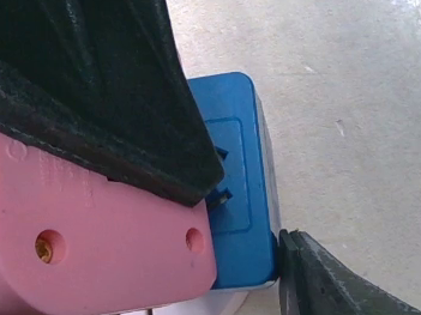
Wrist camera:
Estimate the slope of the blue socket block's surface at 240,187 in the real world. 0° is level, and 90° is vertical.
10 deg

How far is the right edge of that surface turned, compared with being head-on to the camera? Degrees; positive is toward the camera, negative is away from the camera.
4

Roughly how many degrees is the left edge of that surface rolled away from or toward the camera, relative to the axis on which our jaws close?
away by 9 deg

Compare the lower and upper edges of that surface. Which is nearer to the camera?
lower

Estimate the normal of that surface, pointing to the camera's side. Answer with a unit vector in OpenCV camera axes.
[-0.13, -0.24, -0.96]

